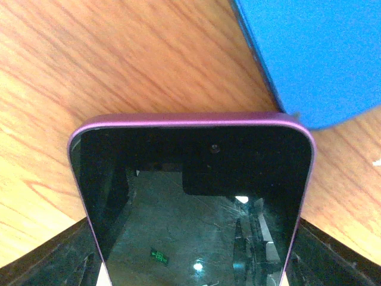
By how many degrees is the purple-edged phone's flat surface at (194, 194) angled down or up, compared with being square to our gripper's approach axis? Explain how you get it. Normal (right, down, forward): (-0.04, 0.47, -0.88)
Fingers: (0.00, -0.42, 0.91)
Result: 3 degrees down
